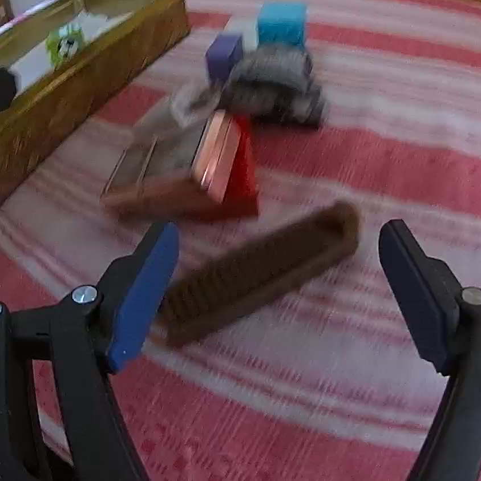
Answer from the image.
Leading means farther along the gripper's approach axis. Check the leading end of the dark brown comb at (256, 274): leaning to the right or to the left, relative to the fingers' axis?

right

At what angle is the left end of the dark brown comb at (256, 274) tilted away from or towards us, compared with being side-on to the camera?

9 degrees towards

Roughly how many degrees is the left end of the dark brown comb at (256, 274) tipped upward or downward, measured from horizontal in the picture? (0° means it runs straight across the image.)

28 degrees down

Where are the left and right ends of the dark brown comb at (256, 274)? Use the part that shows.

(148, 327) and (360, 213)

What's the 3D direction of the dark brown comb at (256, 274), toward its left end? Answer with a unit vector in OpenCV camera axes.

x=-0.88, y=0.46, z=-0.14

